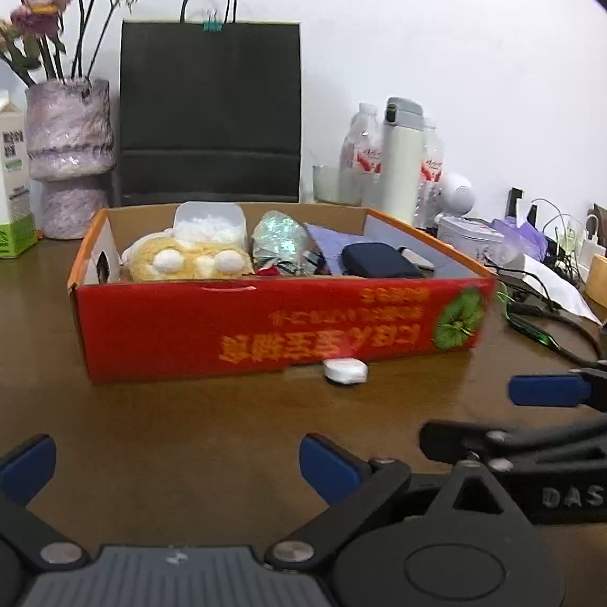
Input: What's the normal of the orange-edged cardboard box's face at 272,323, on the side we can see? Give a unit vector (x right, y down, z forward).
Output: [0.34, 0.47, -0.81]
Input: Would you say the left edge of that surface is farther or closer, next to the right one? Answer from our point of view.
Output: Closer.
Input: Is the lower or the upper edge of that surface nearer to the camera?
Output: The upper edge.
